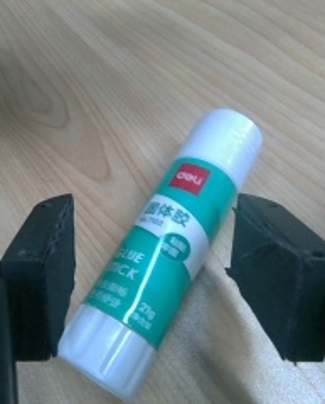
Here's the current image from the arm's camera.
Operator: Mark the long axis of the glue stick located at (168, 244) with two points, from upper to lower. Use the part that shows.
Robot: (240, 114) and (93, 379)
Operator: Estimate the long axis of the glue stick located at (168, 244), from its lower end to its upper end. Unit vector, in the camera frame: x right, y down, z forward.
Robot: (0.46, -0.78, 0.42)
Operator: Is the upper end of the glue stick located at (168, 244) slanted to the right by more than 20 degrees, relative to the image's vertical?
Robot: yes
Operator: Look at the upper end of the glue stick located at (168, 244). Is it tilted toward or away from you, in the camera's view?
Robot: away from me
